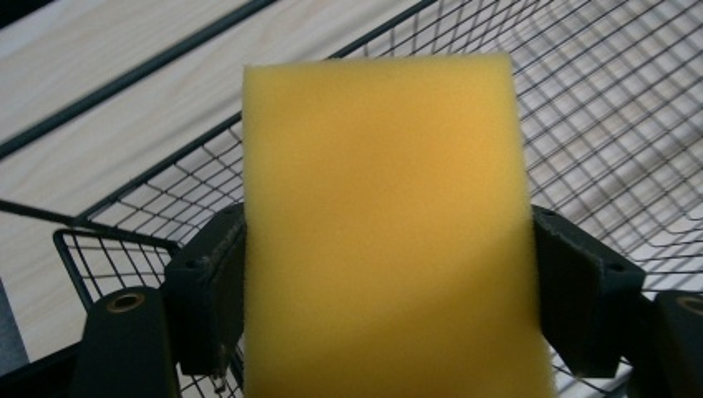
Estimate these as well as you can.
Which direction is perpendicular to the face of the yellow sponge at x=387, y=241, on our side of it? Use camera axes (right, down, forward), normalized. x=0.00, y=-0.12, z=-0.99
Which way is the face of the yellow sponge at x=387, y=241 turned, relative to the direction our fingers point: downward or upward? Upward.
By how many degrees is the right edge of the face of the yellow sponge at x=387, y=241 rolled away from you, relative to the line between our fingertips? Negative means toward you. 0
